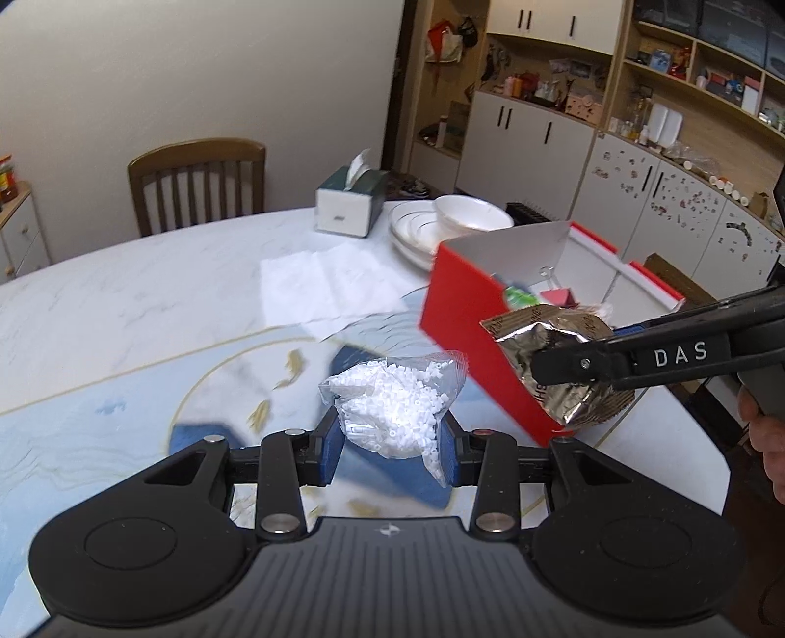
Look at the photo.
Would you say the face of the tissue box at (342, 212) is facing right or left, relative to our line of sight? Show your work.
Normal (right, down, forward): x=-0.16, y=0.61, z=-0.78
Result: Left.
